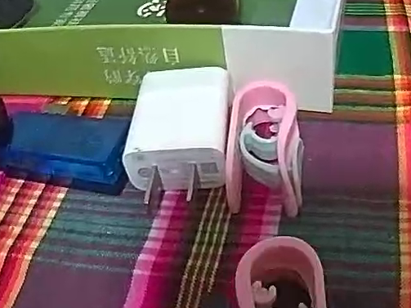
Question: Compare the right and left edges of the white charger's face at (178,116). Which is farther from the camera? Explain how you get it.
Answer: Normal (right, down, forward): (-0.17, -0.67, -0.73)
Result: left

